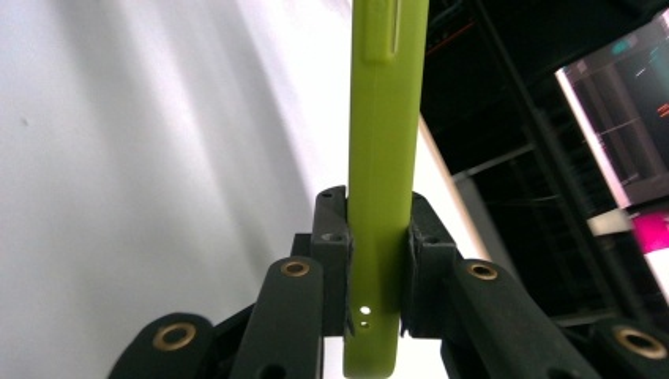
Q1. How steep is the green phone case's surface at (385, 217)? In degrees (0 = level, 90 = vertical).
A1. 64°.

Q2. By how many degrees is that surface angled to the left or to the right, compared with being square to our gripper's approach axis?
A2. 1° to the left.

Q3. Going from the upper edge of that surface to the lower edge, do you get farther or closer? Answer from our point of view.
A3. Farther.

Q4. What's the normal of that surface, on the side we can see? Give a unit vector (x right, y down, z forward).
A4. (-0.01, 0.27, -0.96)

